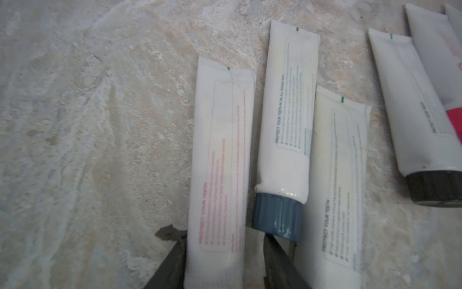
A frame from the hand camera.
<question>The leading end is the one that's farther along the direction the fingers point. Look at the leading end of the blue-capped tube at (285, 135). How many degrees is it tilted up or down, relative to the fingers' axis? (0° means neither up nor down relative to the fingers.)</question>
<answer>42° up</answer>
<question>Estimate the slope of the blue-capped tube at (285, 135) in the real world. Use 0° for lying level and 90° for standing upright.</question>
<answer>4°</answer>
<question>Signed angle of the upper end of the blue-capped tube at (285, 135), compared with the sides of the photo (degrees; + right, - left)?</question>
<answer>6</answer>
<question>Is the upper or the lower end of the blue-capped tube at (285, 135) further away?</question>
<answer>upper</answer>
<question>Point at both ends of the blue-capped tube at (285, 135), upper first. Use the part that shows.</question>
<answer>(298, 16) and (274, 241)</answer>
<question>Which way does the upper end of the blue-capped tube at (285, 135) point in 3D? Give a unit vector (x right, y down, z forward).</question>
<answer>[0.23, -0.91, 0.36]</answer>
